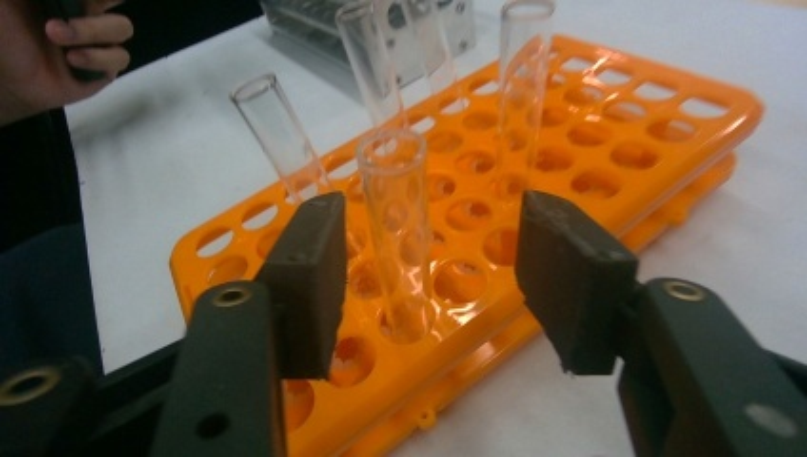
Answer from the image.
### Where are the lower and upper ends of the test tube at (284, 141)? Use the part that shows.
(315, 197) and (250, 80)

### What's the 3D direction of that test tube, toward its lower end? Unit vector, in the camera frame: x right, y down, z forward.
[0.24, 0.64, 0.73]

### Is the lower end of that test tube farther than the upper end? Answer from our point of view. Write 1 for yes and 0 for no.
1

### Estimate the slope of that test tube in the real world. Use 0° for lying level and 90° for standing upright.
88 degrees

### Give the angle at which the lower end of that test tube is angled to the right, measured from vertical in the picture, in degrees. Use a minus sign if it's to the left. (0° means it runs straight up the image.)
29

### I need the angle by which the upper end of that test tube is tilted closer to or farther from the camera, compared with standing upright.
0 degrees

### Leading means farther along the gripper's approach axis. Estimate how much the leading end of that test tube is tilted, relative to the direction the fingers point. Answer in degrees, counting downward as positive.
59

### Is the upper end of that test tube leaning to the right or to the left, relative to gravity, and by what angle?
2 degrees left

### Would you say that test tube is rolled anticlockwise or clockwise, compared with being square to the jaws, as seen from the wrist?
anticlockwise

